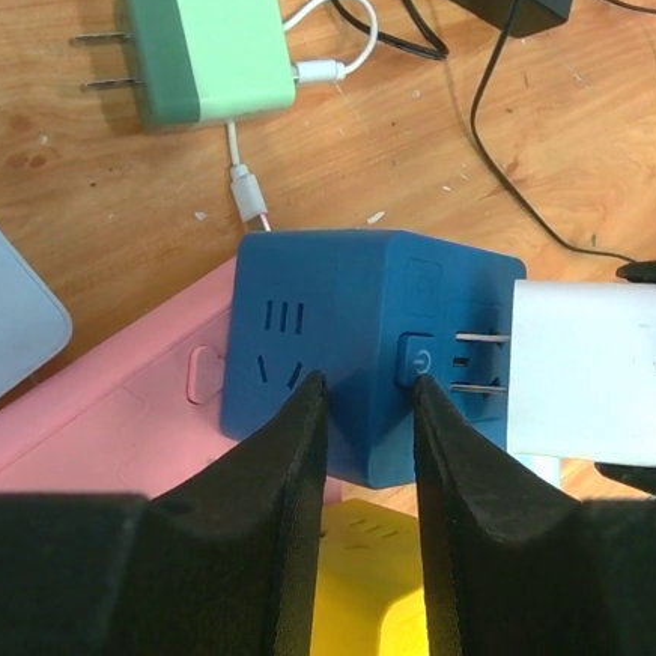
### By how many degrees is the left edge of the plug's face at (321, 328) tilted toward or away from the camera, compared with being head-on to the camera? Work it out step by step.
Normal (right, down, forward): (-0.71, -0.08, -0.70)
Result: 46° away

